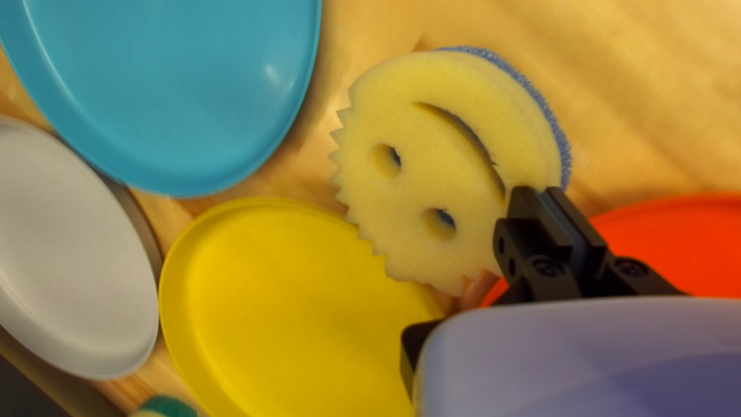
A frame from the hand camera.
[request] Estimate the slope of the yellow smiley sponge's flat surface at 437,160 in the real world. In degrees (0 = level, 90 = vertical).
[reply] 19 degrees
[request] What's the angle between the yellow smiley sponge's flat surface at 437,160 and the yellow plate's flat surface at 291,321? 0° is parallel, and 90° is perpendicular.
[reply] 19 degrees
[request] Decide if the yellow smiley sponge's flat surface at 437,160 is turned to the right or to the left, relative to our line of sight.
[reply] left
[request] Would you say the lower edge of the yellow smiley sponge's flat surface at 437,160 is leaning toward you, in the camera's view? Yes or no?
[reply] no
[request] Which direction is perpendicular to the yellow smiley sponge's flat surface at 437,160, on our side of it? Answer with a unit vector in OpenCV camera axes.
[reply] x=-0.55, y=0.43, z=-0.72
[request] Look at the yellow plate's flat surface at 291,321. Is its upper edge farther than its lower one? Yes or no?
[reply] no
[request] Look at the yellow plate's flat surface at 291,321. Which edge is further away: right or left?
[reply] left
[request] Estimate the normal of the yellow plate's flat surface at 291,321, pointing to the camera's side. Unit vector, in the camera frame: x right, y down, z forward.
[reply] x=-0.29, y=0.34, z=-0.90
